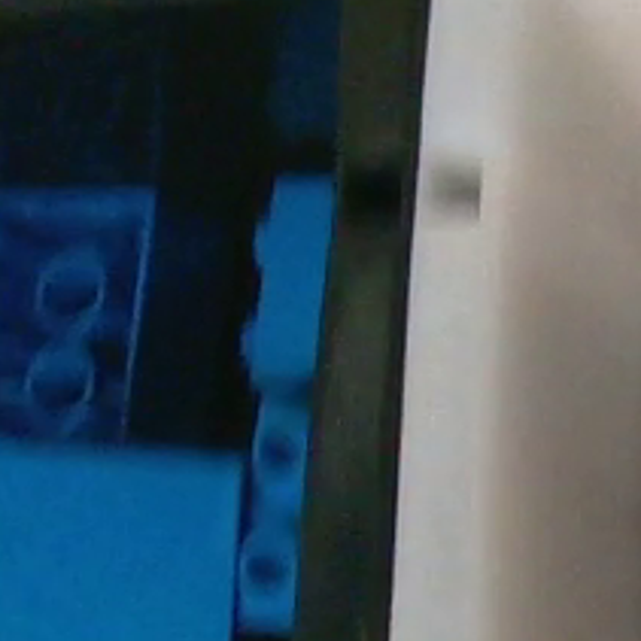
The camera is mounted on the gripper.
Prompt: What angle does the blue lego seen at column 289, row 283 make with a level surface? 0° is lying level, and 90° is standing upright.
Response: 0 degrees

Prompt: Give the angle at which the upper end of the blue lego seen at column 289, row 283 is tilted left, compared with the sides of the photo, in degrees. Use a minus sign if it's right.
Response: -7

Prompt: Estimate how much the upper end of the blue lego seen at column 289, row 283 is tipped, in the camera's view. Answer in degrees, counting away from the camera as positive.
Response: 14

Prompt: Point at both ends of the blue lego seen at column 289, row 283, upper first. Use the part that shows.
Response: column 304, row 171 and column 275, row 392

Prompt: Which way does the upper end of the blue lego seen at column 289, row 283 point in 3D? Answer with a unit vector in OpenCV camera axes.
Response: x=0.14, y=-0.97, z=0.21

